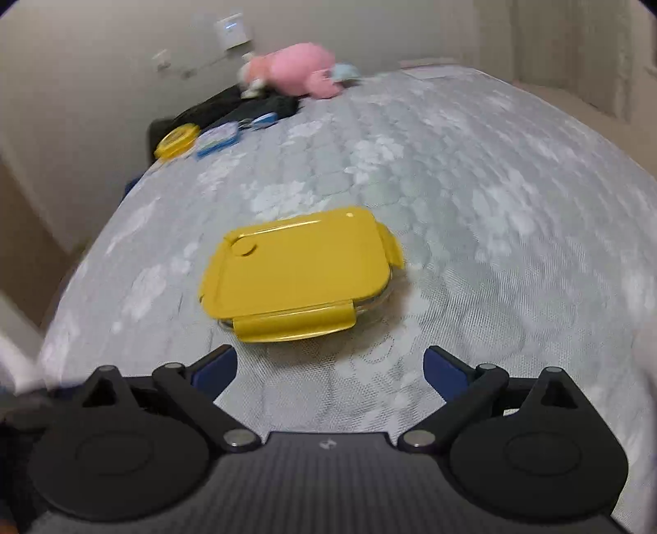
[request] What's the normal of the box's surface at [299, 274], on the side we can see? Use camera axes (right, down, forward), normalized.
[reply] [-0.19, -0.70, -0.69]
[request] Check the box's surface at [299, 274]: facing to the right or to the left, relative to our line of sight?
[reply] left
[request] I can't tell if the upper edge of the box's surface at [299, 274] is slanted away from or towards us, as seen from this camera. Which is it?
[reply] away
